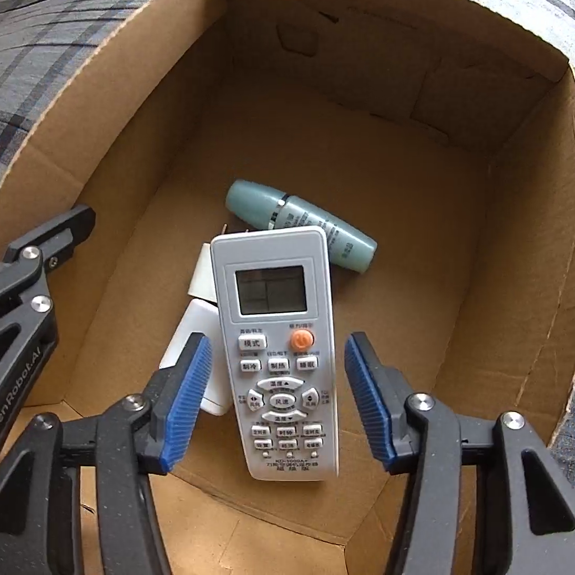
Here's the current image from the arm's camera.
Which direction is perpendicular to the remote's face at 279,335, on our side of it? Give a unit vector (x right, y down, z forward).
(-0.10, 0.22, -0.97)
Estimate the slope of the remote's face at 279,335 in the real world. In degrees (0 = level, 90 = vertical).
21 degrees
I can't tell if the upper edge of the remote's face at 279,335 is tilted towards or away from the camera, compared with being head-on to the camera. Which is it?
towards
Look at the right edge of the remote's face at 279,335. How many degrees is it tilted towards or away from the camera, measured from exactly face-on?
7 degrees towards
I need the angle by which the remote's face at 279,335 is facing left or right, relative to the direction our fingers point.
7 degrees left
